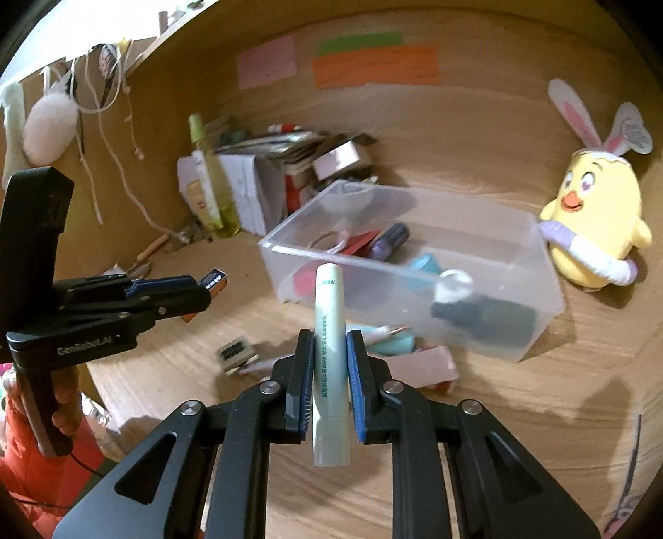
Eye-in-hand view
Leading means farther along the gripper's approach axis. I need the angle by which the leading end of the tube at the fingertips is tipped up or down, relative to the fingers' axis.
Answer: up by 42 degrees
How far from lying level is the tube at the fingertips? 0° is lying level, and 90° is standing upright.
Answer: 18 degrees
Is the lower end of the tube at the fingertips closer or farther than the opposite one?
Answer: closer
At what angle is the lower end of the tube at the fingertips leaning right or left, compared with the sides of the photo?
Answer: 0 degrees
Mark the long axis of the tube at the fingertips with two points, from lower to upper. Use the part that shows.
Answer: x=330, y=466 and x=331, y=263
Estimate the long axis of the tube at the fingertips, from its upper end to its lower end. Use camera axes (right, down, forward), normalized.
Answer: [0.00, 0.83, -0.56]
